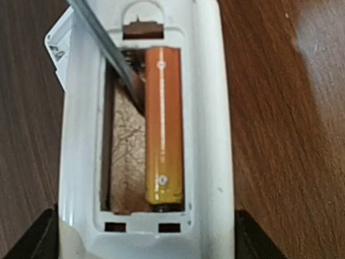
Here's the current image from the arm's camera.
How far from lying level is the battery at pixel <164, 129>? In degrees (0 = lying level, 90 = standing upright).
14 degrees
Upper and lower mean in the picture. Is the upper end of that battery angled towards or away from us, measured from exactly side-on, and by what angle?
11 degrees away from us
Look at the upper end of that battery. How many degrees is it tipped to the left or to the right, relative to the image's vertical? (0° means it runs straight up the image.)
0 degrees
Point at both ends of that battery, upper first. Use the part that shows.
<163, 46> and <164, 211>
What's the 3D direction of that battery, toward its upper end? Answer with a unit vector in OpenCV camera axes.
[-0.01, -0.98, 0.18]
